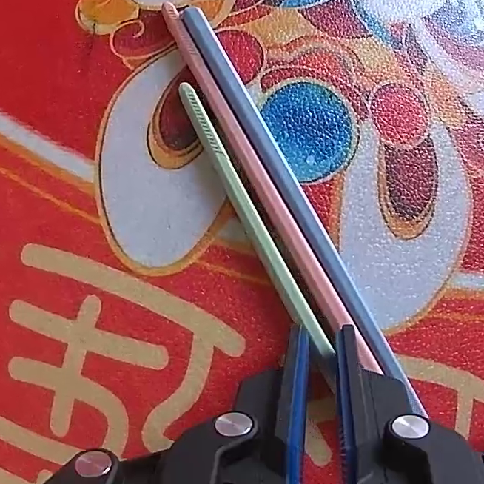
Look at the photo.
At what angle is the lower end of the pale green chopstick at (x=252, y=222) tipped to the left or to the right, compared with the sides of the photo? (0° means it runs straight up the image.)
to the right by 28°
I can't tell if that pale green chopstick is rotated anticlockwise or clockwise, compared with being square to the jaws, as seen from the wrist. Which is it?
anticlockwise
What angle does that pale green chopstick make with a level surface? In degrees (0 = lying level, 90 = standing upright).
2°
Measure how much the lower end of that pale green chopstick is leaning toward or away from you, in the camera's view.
toward me by 14°
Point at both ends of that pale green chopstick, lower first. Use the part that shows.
(x=327, y=359) and (x=182, y=83)
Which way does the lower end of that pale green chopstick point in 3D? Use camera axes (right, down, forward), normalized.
(0.45, 0.87, -0.20)
